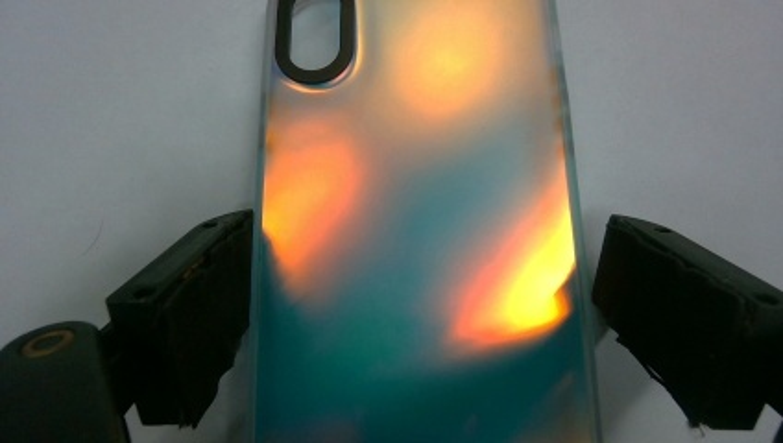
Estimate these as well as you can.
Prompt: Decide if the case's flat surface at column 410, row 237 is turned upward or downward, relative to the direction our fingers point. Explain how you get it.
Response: Normal (right, down, forward): [-0.01, -0.19, -0.98]
Fingers: [0.00, -0.30, 0.95]
Result: Up.

